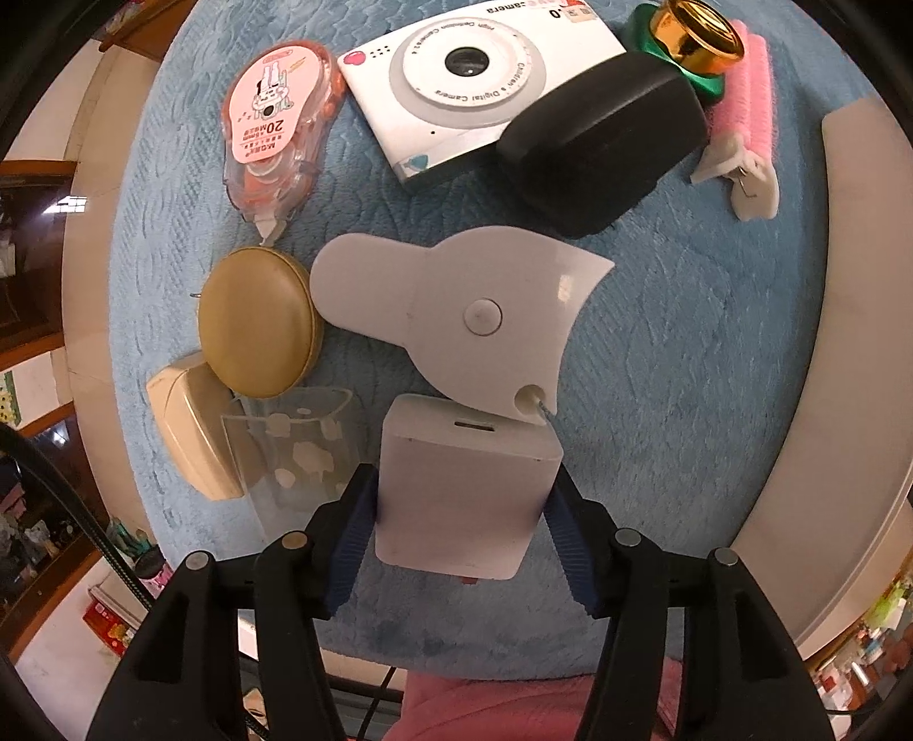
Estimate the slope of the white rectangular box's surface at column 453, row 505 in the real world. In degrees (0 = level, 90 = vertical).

1 degree

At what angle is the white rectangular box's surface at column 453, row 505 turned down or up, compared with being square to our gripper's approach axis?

1 degree down

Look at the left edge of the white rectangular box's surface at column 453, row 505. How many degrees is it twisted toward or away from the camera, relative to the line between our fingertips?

4 degrees away from the camera

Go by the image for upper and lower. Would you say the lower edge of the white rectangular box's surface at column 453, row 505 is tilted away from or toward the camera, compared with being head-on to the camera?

Away from the camera

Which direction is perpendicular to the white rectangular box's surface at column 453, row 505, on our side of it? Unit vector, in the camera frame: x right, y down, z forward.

x=-0.05, y=0.25, z=-0.97

